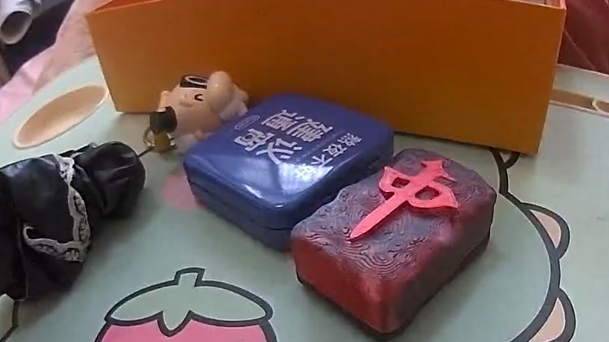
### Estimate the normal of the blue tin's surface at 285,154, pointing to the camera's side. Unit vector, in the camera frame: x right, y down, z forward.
(-0.14, -0.79, -0.60)

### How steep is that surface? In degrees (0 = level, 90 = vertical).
1°

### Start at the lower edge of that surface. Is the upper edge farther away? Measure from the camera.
yes

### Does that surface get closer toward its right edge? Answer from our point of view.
yes

